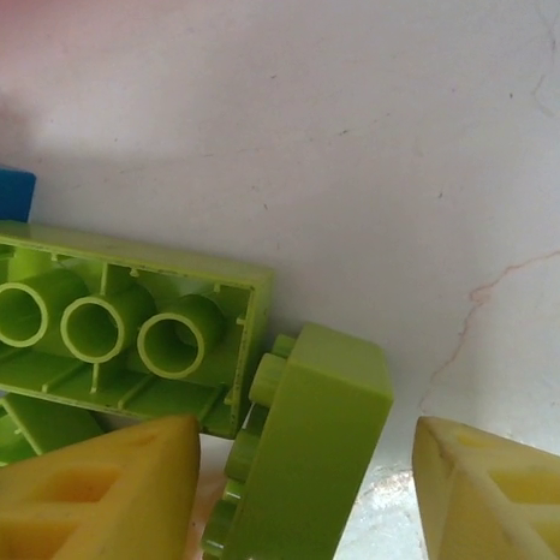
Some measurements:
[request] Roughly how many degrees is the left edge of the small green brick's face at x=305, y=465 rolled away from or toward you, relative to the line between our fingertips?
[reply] 5 degrees away
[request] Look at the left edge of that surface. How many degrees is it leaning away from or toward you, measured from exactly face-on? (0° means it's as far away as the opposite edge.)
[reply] 6 degrees away
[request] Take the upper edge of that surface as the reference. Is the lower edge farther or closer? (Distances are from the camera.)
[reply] Farther
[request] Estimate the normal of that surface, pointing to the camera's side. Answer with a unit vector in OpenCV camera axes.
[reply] [-0.15, 0.13, -0.98]
